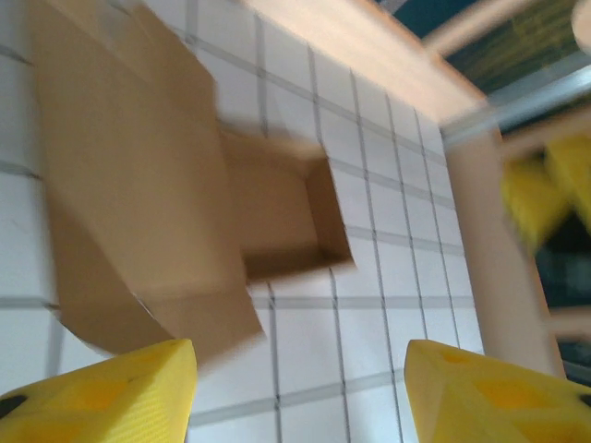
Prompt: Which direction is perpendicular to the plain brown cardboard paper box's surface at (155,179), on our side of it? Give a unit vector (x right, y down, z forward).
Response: x=0.91, y=-0.24, z=-0.34

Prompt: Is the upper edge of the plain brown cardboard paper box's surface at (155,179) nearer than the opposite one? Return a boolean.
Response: false

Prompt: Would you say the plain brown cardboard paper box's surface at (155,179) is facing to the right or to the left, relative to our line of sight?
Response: to the right

